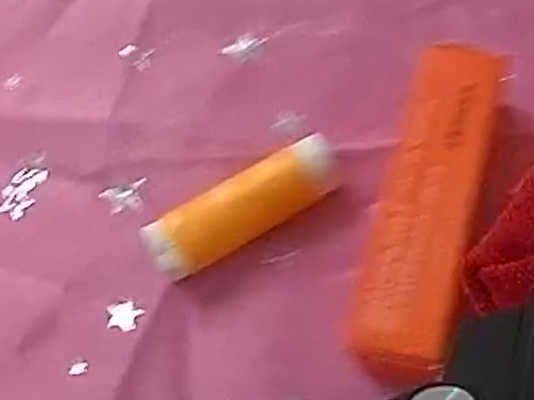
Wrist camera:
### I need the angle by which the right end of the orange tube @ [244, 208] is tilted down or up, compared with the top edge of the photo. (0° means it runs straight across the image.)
30° up

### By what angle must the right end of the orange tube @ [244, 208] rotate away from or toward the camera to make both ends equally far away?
0°

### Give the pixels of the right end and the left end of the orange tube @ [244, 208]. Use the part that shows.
[337, 155] and [153, 260]

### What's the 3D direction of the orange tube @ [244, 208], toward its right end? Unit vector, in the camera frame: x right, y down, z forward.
x=0.87, y=-0.49, z=0.03

